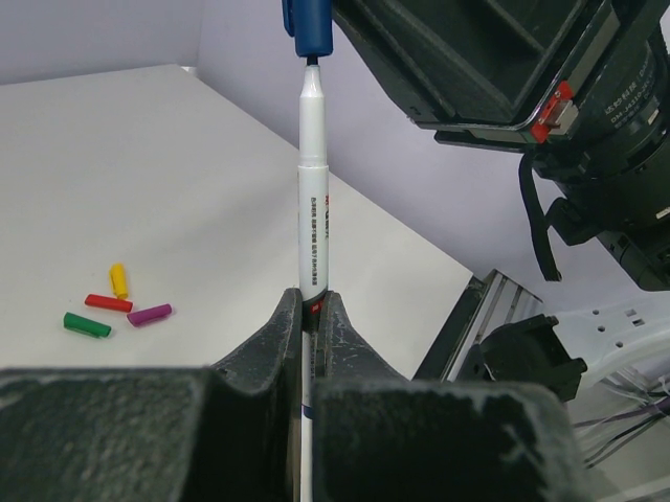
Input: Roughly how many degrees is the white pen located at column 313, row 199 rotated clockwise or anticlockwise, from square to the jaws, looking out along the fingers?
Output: 1° clockwise
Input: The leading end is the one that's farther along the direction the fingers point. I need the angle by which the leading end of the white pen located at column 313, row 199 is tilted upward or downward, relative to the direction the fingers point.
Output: 60° up
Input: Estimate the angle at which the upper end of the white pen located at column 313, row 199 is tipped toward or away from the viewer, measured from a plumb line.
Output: 21° away
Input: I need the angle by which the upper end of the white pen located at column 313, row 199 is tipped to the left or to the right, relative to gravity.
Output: 23° left
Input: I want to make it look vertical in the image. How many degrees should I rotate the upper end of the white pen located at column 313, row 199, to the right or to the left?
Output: 0°
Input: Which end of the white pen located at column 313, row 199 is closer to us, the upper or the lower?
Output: Upper
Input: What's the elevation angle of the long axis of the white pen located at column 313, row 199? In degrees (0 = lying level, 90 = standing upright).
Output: 60°
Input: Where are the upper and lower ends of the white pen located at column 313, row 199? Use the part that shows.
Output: column 312, row 57 and column 313, row 331
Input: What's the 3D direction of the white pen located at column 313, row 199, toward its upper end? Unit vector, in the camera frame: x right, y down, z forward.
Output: x=0.01, y=-0.94, z=-0.34
